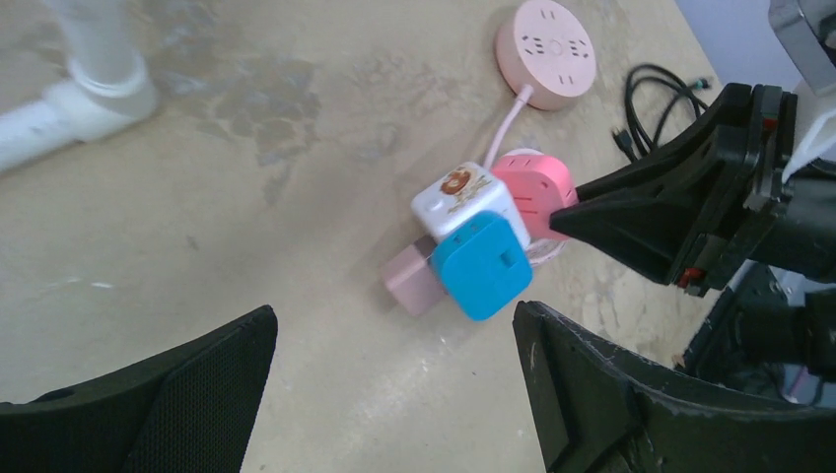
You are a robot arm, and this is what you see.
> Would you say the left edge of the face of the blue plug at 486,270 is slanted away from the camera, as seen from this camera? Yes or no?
No.
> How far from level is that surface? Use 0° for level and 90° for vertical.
30°.
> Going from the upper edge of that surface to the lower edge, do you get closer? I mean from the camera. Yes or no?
No.
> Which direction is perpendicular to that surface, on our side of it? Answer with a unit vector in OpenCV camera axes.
[0.34, 0.37, -0.87]
